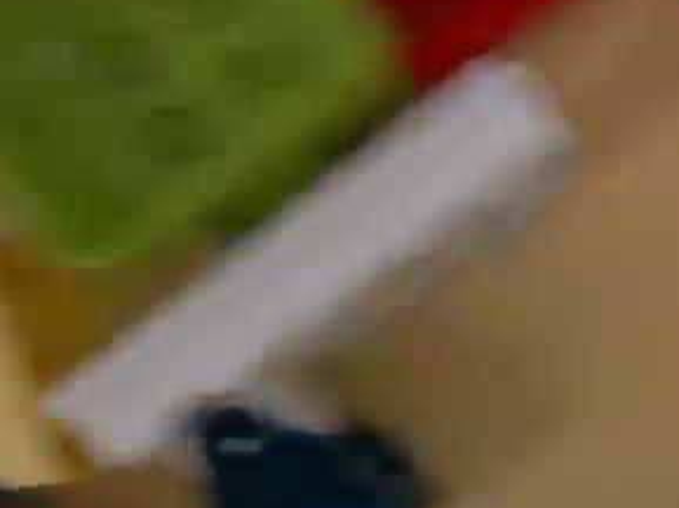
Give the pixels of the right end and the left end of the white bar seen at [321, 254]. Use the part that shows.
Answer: [553, 98] and [63, 429]
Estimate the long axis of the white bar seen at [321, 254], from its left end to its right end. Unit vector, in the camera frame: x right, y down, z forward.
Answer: (0.77, -0.57, -0.27)
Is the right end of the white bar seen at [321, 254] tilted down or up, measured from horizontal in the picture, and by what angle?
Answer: 34 degrees up
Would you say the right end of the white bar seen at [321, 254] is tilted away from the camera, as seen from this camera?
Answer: no
